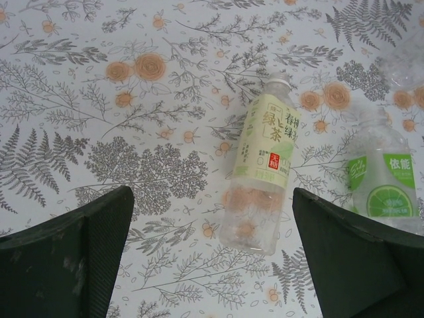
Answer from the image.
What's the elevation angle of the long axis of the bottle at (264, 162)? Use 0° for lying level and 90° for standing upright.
0°
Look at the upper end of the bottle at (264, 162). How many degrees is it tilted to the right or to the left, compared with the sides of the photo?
13° right
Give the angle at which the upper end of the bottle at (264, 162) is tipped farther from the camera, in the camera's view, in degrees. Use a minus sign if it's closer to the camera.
16
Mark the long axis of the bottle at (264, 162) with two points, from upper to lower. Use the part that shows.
(284, 73) and (244, 250)
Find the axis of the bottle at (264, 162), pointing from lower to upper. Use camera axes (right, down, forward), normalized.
x=0.26, y=-0.94, z=0.21
